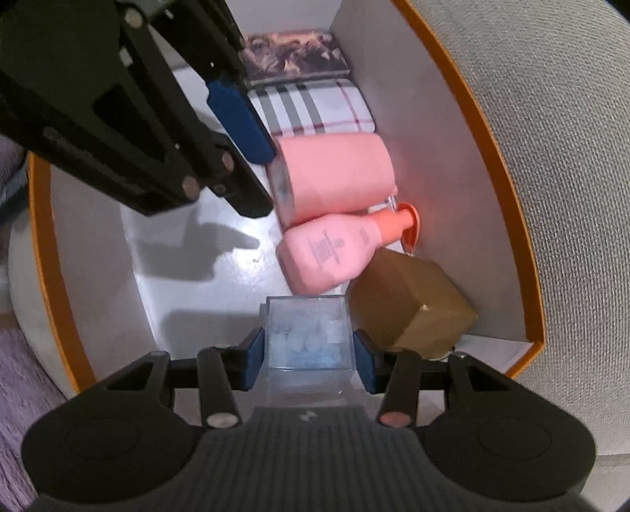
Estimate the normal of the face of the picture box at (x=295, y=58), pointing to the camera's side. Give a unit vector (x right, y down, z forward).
(0.23, -0.08, -0.97)
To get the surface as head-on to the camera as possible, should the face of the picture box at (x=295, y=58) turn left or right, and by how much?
Turn it left by 13°
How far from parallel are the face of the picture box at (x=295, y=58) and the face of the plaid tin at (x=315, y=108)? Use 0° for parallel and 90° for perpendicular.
2°
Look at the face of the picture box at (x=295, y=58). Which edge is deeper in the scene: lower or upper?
Upper
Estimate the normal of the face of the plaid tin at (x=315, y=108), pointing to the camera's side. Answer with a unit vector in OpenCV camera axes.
(0.22, -0.12, -0.97)
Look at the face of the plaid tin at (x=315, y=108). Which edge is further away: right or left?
Right
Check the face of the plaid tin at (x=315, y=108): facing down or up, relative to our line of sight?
Up
